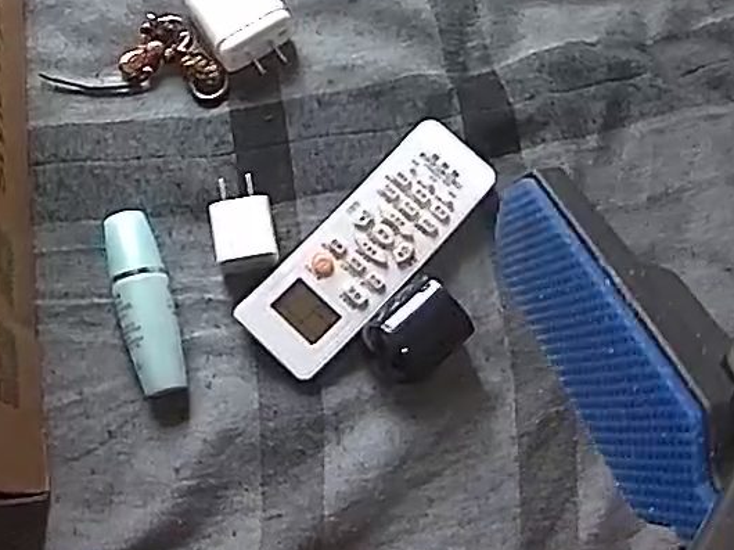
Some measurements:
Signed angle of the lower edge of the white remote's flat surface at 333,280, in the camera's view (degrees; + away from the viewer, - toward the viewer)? -10
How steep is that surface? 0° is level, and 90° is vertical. 4°
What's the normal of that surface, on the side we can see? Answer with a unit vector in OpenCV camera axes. [0.10, -0.18, -0.98]
